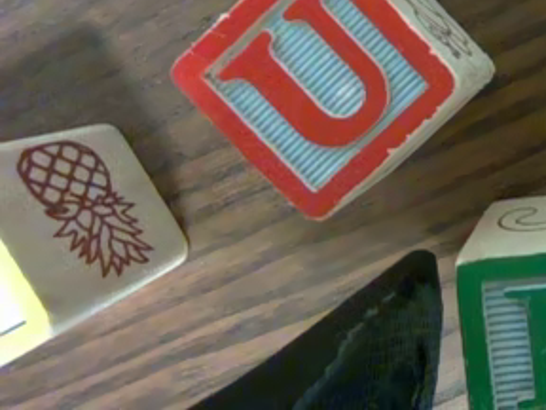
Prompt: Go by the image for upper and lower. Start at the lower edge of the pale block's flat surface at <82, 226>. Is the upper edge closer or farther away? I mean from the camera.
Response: Farther away

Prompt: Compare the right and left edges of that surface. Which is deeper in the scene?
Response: Right

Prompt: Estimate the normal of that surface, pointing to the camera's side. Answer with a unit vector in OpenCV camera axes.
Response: (0.74, -0.42, -0.53)

